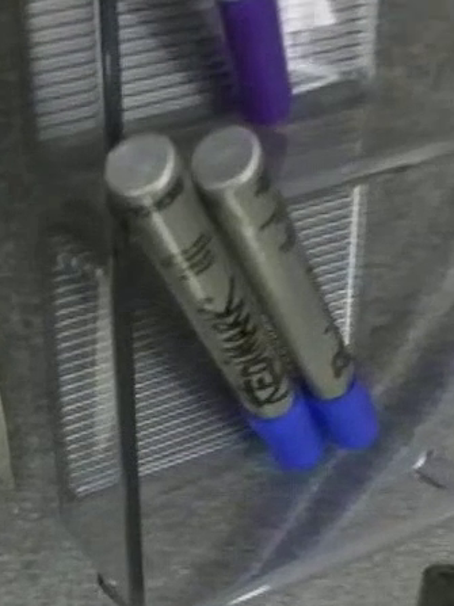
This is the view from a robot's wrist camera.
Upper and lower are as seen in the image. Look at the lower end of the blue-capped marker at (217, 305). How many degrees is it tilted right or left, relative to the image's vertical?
Right by 30°.
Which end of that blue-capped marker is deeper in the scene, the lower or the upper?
Lower.
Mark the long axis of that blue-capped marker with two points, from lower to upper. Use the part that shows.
(310, 466) and (122, 141)
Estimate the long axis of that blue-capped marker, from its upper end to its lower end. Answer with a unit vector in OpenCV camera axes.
(0.26, 0.46, 0.85)
